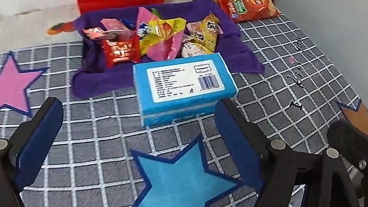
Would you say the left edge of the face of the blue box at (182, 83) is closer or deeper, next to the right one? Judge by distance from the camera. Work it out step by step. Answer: Normal (right, down, forward): [0.15, -0.49, -0.86]
Result: Closer
